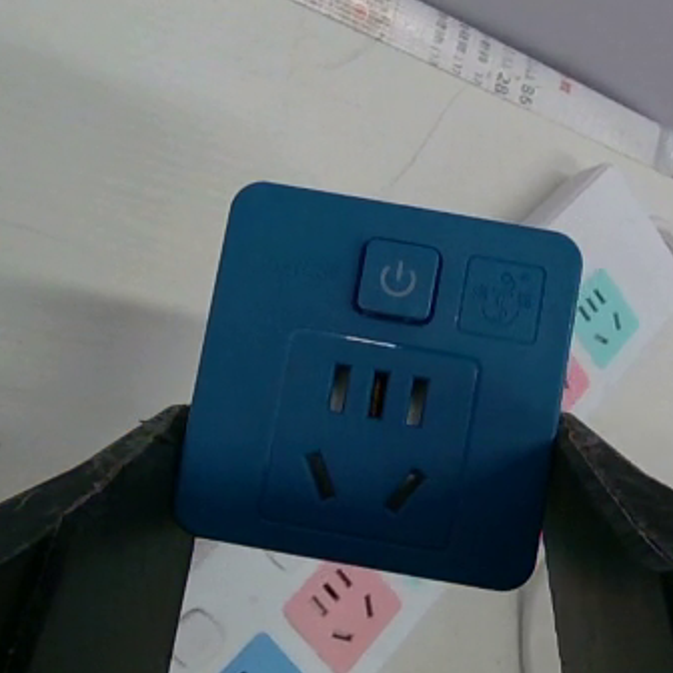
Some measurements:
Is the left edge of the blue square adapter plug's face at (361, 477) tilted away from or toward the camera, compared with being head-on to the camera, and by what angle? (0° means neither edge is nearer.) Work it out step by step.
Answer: Normal (right, down, forward): x=-0.08, y=-0.11, z=-0.99
Result: 3° away.
